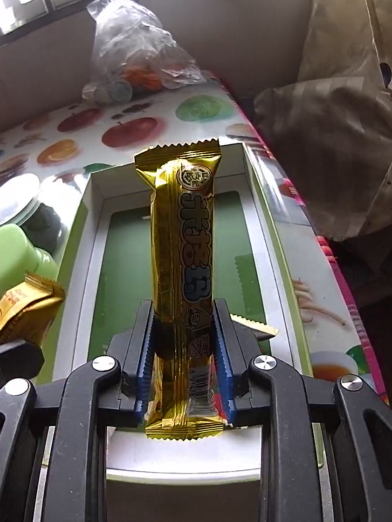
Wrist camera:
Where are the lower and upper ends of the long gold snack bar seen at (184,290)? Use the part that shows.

(182,438) and (184,140)

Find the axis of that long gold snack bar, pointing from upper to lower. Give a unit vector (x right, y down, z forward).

x=-0.01, y=1.00, z=0.02

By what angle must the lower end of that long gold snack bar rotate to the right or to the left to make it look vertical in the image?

0 degrees.

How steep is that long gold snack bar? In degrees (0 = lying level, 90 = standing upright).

37 degrees.

